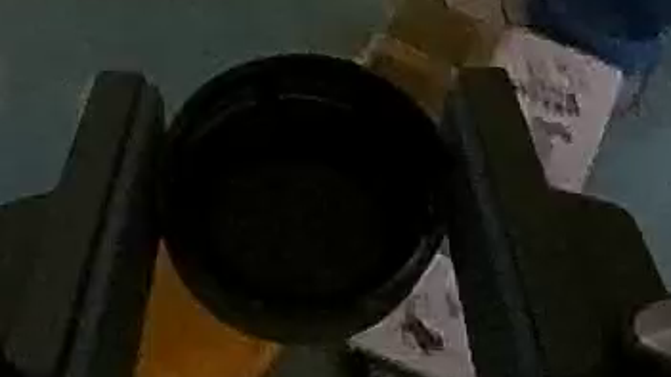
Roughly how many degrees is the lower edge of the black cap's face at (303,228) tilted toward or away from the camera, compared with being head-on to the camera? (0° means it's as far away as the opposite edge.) 9 degrees toward the camera
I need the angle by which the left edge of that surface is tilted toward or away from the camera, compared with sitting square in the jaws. 3 degrees toward the camera
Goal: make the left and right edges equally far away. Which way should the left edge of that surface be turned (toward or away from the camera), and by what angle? Turn it 4 degrees away from the camera
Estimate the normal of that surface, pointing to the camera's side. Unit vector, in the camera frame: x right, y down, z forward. x=0.09, y=-0.18, z=-0.98
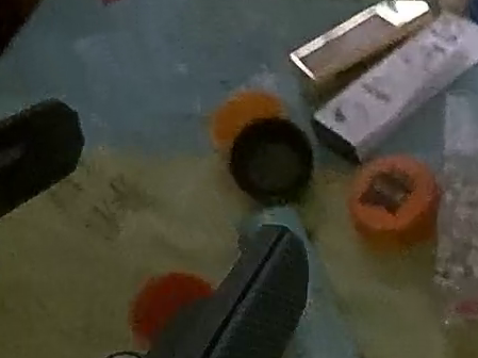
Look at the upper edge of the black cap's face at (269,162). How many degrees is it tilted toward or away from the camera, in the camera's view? 7 degrees away from the camera
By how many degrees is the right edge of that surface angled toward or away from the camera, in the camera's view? 8 degrees toward the camera
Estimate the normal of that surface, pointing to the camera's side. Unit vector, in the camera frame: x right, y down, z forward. x=-0.18, y=-0.10, z=-0.98
